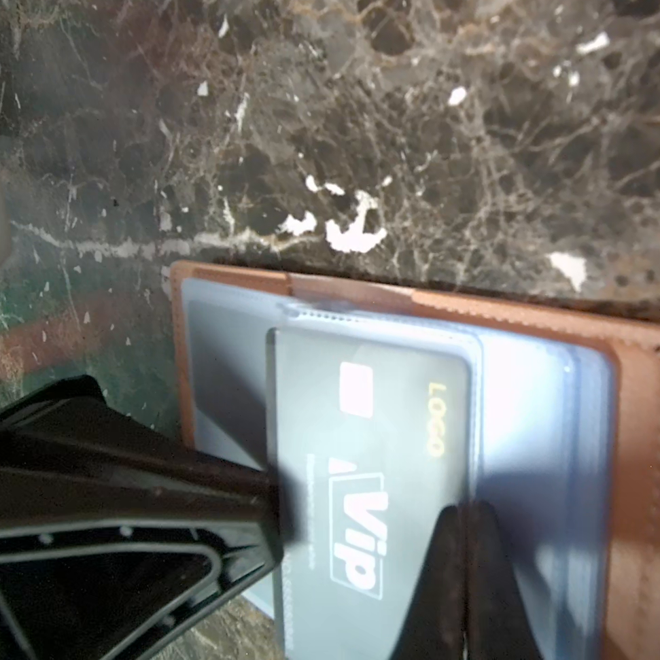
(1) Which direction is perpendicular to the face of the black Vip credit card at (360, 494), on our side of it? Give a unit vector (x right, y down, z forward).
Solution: x=-0.68, y=0.20, z=-0.71
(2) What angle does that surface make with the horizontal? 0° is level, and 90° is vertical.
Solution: 6°.
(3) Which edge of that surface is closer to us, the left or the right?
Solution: Right.
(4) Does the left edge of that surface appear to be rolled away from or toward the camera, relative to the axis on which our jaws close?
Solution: Away.
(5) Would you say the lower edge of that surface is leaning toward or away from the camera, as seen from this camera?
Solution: Away.
